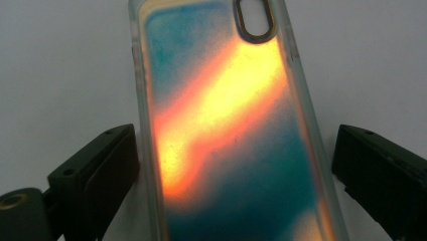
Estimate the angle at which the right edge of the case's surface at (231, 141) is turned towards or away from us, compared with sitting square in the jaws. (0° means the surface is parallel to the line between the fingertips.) Towards by 2°
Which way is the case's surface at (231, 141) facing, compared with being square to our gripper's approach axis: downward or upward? Up
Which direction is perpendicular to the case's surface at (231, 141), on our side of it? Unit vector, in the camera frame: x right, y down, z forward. (-0.03, -0.17, -0.98)
